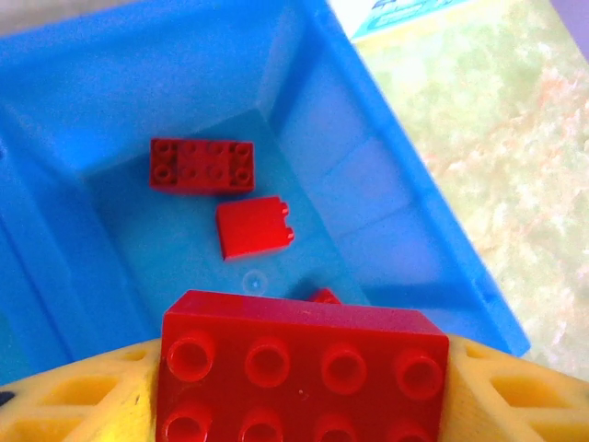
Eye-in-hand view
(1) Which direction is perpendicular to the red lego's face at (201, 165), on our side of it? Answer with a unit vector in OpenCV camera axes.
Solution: x=0.23, y=-0.11, z=-0.97
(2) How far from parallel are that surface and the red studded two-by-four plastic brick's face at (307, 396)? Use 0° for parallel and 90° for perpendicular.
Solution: 14 degrees.
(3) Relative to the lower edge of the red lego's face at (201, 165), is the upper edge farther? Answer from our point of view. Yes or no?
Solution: Yes.
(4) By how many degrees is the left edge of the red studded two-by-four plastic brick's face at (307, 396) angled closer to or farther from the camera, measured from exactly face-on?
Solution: 4 degrees closer to the camera.
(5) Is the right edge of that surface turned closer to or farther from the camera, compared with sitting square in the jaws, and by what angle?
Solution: 2 degrees farther from the camera.
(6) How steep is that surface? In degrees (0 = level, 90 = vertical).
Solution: 18 degrees.
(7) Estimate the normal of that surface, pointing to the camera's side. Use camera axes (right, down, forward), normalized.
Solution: x=0.03, y=0.02, z=-1.00
